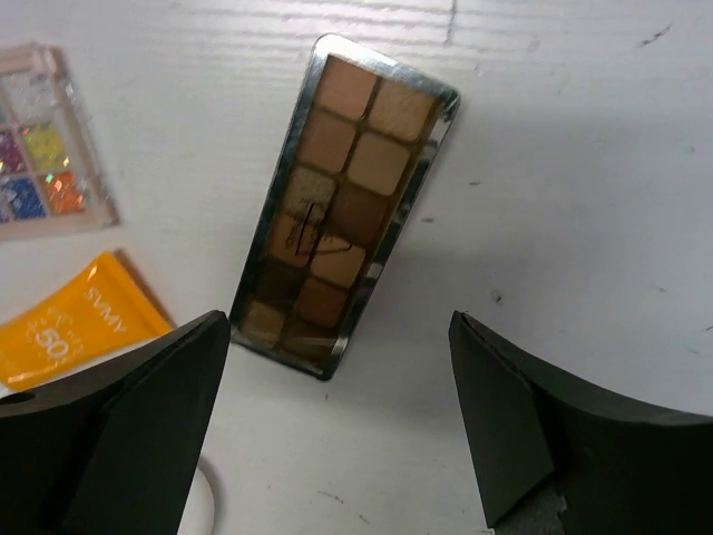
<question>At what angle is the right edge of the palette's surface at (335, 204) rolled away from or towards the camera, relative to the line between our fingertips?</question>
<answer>8° towards</answer>
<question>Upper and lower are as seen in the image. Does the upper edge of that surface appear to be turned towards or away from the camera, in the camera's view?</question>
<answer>towards</answer>
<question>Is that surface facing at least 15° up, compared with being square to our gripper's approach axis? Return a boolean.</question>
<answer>true</answer>
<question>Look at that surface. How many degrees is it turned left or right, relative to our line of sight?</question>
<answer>11° left</answer>
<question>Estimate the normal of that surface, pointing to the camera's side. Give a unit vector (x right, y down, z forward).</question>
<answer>(-0.15, 0.37, -0.92)</answer>
